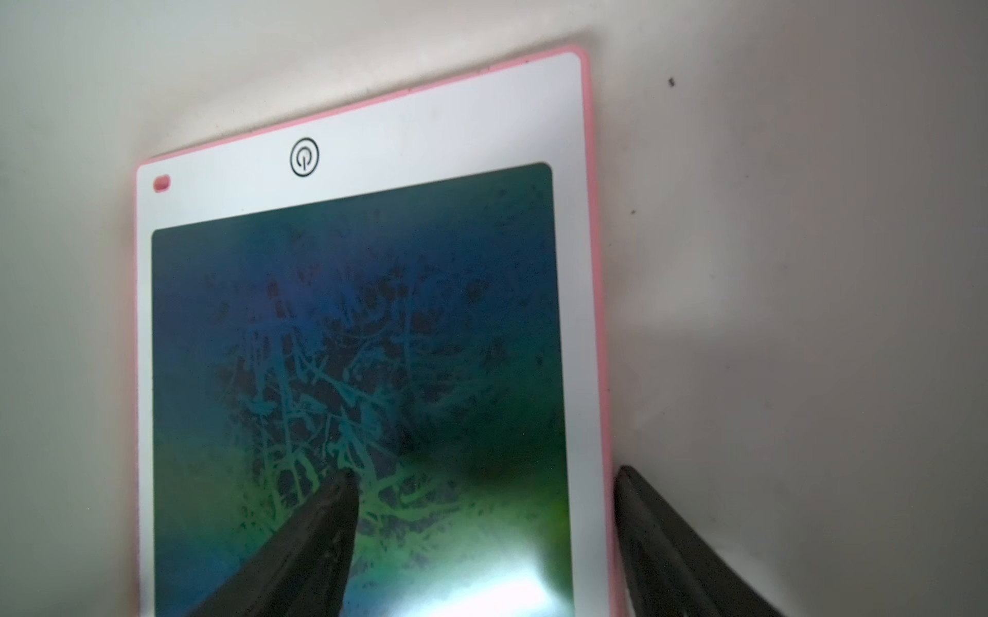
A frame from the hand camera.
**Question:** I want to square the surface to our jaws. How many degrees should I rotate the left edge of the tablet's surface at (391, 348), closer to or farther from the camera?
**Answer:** turn it closer to the camera by 16 degrees

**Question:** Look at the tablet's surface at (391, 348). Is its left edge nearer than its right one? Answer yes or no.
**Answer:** no

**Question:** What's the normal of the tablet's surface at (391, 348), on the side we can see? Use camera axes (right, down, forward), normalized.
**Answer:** x=-0.27, y=0.02, z=-0.96

